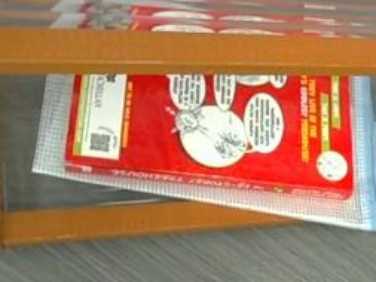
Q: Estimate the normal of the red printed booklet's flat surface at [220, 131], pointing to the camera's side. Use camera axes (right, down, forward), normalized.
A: x=0.12, y=-0.45, z=-0.89
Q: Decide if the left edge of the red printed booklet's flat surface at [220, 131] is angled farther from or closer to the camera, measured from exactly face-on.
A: Closer to the camera.
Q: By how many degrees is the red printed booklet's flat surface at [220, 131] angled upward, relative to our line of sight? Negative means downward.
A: 28
